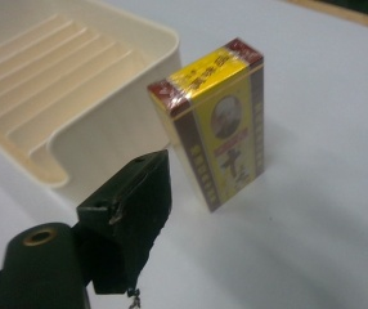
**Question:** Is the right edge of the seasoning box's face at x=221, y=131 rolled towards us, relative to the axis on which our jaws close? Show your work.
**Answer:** Normal (right, down, forward): x=0.51, y=0.63, z=-0.58
Line between the fingertips: x=0.97, y=0.01, z=-0.22
Result: no

